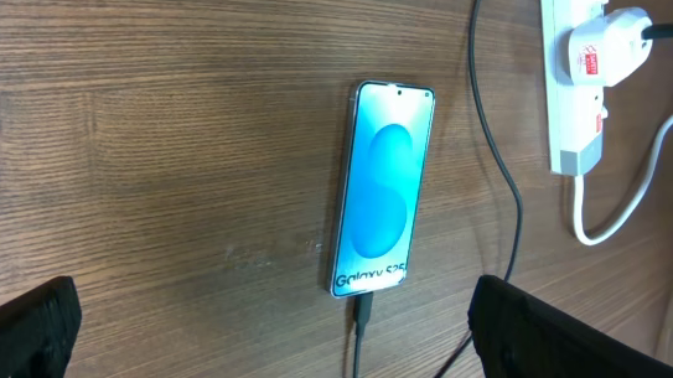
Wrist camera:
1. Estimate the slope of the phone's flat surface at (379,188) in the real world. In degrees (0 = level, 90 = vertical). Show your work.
Normal (right, down, forward): x=0.59, y=0.26, z=-0.77
Up: x=0.61, y=0.26, z=-0.75
Result: 2 degrees
